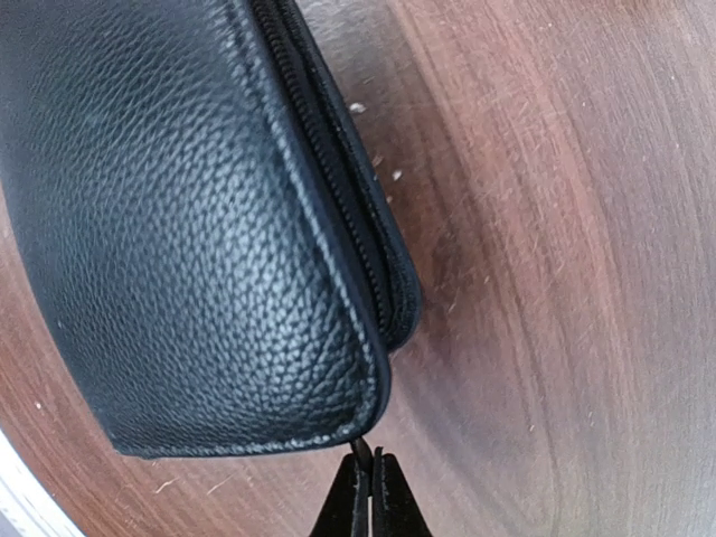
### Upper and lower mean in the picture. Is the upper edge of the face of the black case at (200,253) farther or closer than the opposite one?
Closer.

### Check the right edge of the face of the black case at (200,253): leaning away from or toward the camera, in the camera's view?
Toward the camera.

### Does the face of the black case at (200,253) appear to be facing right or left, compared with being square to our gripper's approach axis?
Left.

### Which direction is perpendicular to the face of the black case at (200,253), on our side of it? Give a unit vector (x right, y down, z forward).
[-0.18, 0.21, -0.96]

